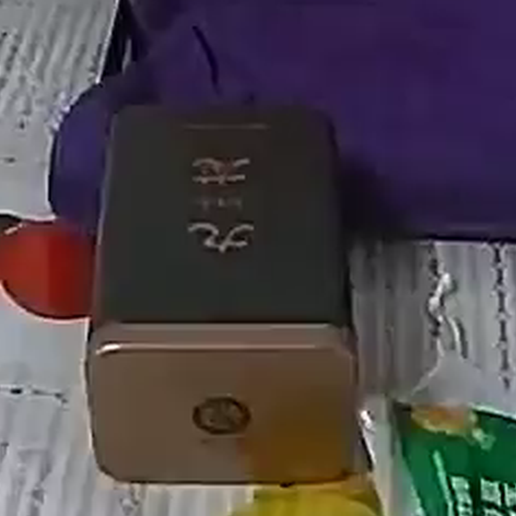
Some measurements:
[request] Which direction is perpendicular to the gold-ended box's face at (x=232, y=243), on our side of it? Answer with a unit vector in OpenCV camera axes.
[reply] x=0.00, y=-0.73, z=-0.68
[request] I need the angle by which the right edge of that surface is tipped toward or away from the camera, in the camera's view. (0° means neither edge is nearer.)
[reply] 1° toward
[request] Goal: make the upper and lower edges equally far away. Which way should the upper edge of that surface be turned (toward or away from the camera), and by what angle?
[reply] turn it 48° toward the camera
